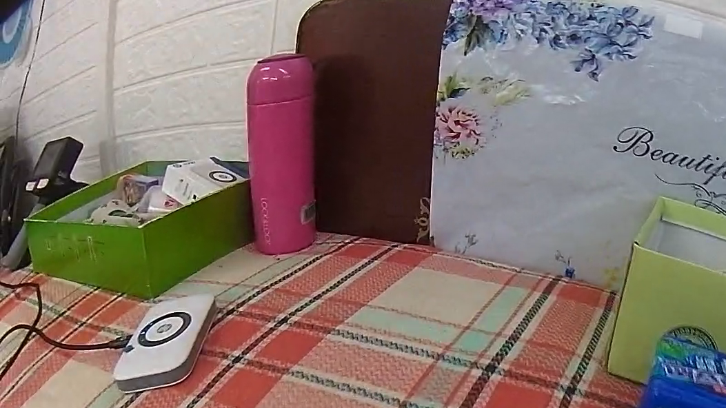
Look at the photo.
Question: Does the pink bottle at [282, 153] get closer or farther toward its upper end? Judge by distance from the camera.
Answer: Closer.

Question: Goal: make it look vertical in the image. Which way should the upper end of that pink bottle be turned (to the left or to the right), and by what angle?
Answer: Turn it 2 degrees to the right.

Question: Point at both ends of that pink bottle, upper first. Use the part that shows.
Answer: [281, 53] and [289, 253]

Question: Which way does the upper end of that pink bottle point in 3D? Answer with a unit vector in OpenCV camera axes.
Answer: [-0.05, -0.95, -0.30]

